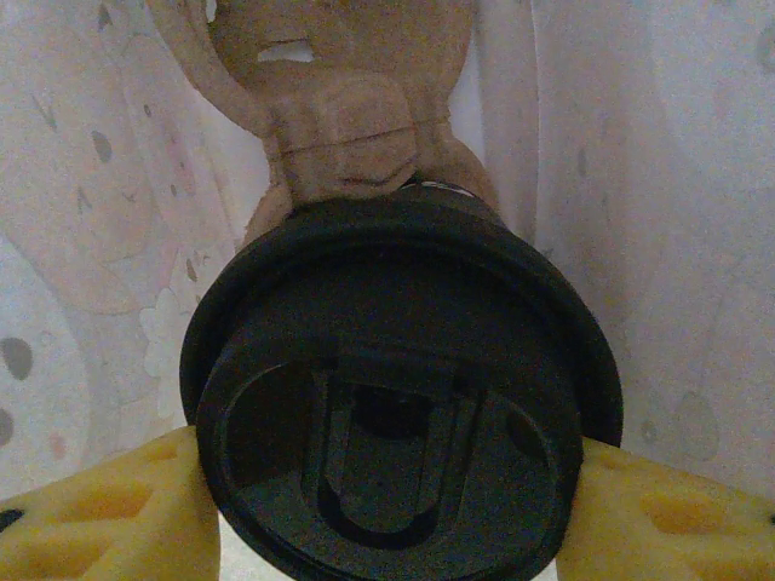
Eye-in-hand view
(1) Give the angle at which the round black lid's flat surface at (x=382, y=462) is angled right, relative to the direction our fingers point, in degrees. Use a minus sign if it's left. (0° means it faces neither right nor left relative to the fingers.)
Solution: -4
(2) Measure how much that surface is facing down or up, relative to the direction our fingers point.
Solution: Up by 6°.
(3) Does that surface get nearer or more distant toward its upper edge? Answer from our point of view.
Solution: Nearer.
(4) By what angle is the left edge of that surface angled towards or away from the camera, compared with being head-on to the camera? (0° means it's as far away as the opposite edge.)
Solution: Away from the camera by 6°.
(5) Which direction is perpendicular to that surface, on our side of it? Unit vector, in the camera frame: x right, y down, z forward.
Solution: x=-0.07, y=0.35, z=-0.94
